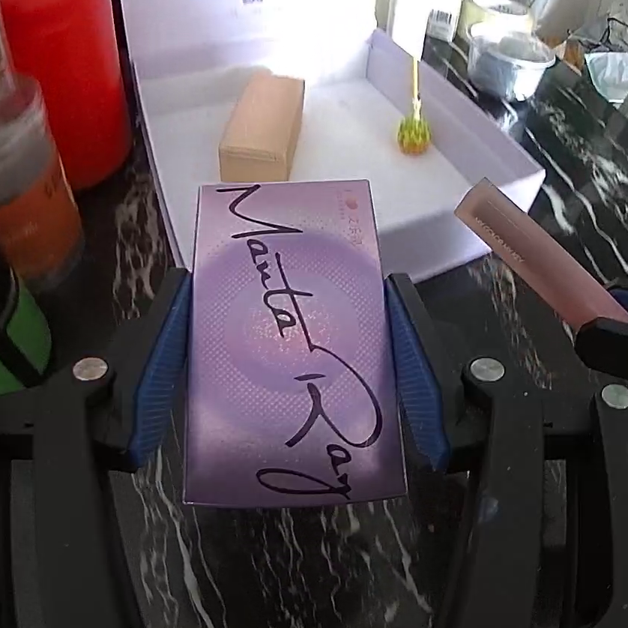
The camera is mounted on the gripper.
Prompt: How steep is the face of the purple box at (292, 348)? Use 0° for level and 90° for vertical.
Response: 11°

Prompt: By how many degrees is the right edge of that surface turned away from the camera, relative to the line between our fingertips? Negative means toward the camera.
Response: 0

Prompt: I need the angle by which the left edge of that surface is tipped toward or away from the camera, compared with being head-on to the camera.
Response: 2° toward the camera

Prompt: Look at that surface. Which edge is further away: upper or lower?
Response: the upper edge

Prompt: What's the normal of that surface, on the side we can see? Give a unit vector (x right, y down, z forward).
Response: x=0.08, y=-0.33, z=-0.94

